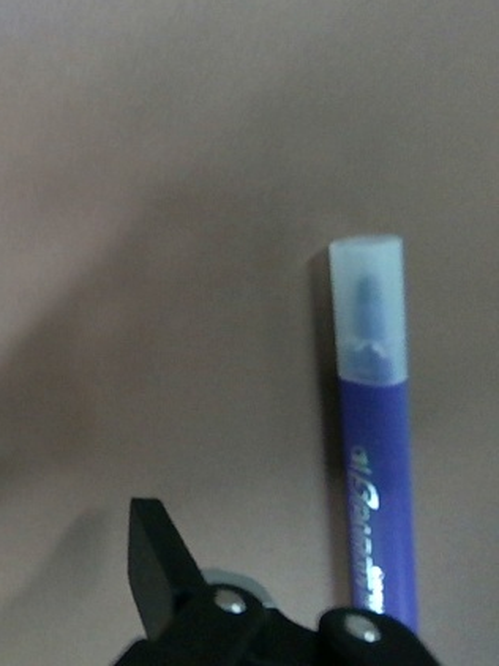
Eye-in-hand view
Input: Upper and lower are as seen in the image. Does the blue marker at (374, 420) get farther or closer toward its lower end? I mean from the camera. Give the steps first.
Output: Ends: lower (384, 624); upper (366, 237)
Axis, upper to lower (right, down, forward): [0.06, 0.96, 0.28]
Result: Farther
